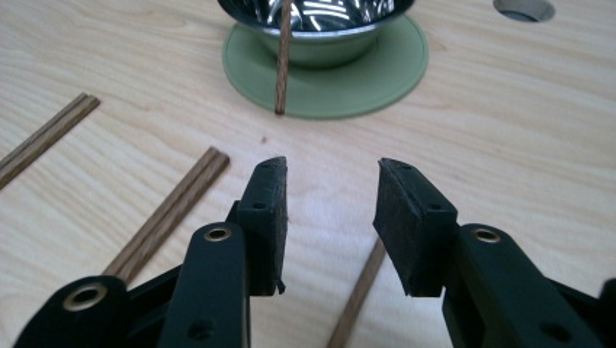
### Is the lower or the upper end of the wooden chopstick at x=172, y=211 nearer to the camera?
Lower

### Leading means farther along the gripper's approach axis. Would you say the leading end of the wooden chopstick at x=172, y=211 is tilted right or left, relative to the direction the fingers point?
Right

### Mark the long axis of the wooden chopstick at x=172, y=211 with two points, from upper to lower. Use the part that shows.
x=222, y=152 and x=113, y=280

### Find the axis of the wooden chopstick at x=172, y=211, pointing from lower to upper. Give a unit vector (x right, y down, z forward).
(0.49, -0.75, 0.45)

